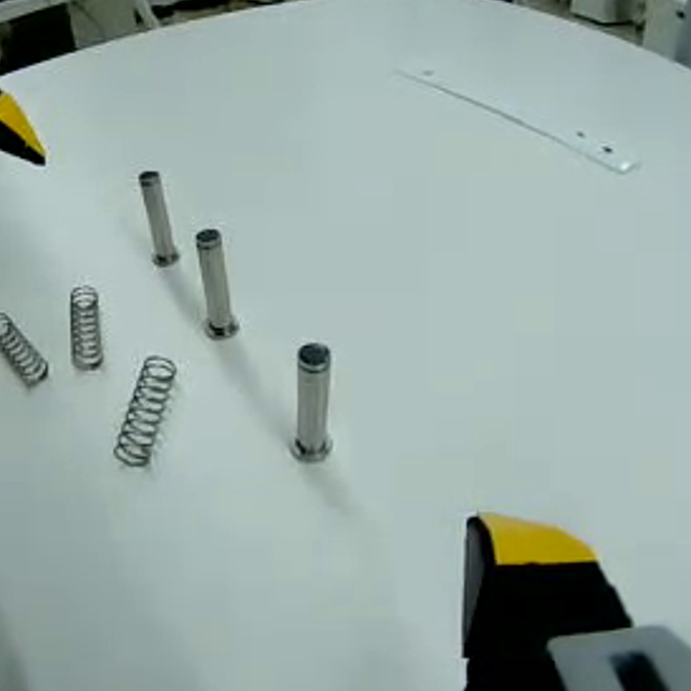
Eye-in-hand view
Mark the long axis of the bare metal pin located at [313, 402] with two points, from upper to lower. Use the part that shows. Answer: [313, 344] and [311, 460]
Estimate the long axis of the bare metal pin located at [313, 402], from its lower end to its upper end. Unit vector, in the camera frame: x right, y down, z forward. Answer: [0.04, -0.68, -0.73]
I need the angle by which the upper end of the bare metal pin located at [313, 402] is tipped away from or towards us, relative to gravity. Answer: 0 deg
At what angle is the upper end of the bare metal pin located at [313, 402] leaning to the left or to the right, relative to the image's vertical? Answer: To the right by 1 deg
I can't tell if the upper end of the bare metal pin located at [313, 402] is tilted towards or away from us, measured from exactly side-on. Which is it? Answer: Towards us
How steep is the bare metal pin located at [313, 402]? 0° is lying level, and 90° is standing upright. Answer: 89 deg
